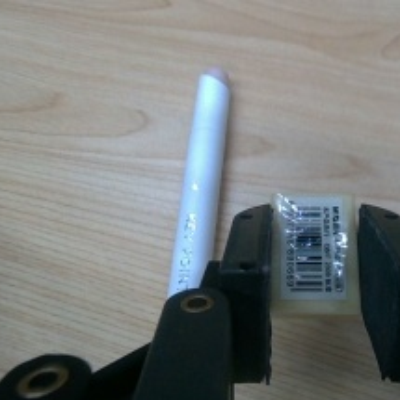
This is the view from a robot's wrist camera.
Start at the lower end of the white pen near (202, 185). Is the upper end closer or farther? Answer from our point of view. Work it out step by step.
Ends: upper (216, 69); lower (188, 298)
Axis, lower to upper (right, down, forward): [0.11, -0.89, 0.43]
Result: farther
